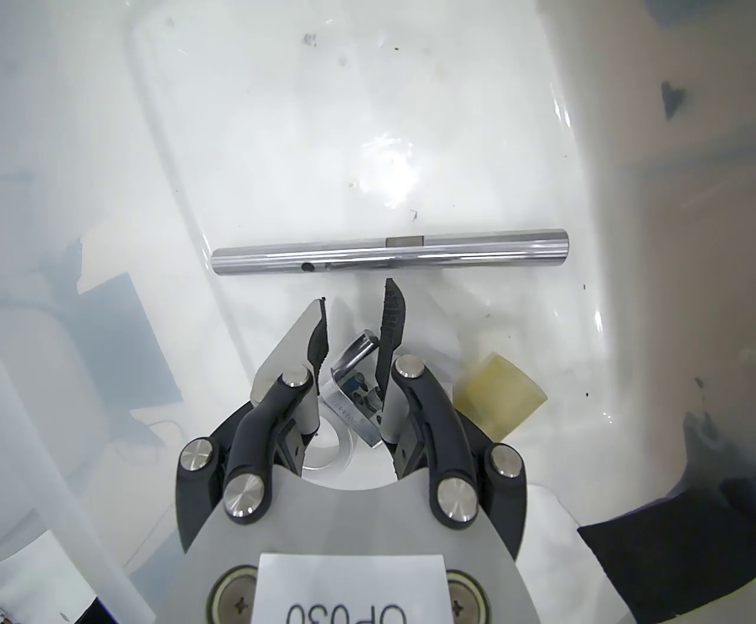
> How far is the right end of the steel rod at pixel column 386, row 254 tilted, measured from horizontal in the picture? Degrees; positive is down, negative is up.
-3
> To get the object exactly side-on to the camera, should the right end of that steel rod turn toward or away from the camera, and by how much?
turn it away from the camera by 14°
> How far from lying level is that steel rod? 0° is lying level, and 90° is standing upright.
0°
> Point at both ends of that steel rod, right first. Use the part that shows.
column 569, row 245 and column 211, row 263
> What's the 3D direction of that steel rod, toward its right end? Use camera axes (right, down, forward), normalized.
(0.98, -0.01, -0.21)
